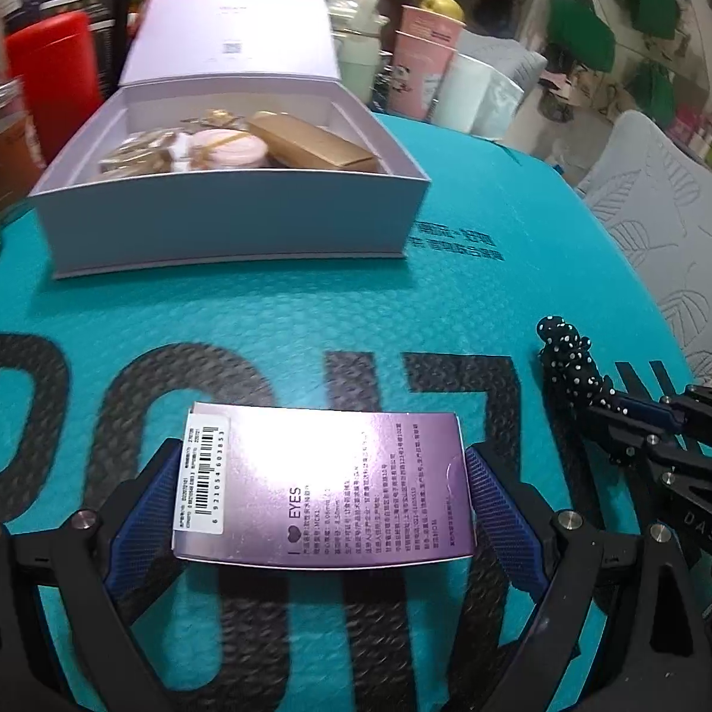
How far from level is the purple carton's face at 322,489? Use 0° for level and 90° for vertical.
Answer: 4°.
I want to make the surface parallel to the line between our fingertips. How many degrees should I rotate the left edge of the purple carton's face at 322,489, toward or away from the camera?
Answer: Turn it away from the camera by 5°.
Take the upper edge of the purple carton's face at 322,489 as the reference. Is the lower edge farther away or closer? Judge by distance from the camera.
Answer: Closer.
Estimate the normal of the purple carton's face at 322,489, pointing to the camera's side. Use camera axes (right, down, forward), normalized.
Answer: x=0.18, y=-0.52, z=-0.83
